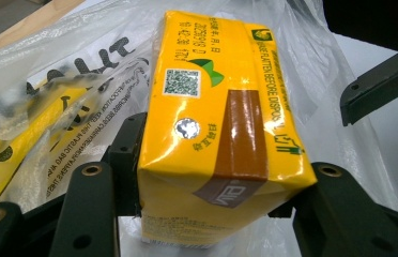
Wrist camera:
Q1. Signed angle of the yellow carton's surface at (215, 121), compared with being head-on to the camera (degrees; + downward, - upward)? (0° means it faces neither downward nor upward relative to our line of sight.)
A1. -31

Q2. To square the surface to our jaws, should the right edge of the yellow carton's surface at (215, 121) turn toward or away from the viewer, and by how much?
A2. turn it toward the viewer by 5°

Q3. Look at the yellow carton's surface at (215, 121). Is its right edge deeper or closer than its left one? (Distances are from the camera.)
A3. deeper

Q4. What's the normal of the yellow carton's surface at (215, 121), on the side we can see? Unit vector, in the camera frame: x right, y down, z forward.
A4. [0.19, -0.48, -0.86]

